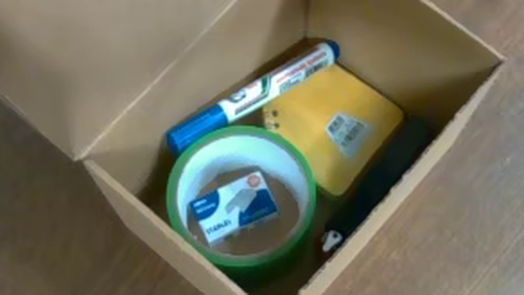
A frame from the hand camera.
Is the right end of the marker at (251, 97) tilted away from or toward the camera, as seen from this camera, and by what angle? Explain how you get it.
Ends: right (339, 47); left (167, 145)
Axis, left to right (right, down, forward): [0.75, -0.44, 0.49]
Result: away from the camera by 32°

